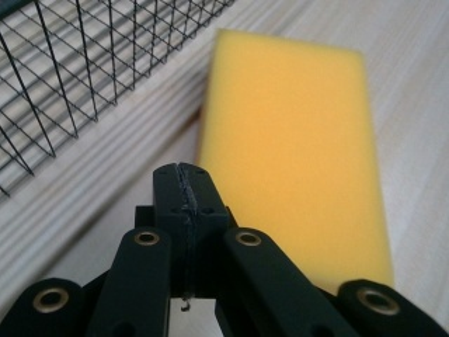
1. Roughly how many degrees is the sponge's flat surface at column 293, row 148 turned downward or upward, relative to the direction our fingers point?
Up by 39 deg
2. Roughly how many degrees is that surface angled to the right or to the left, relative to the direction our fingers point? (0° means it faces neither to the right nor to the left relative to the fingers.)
Right by 2 deg
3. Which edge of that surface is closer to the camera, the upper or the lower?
Lower
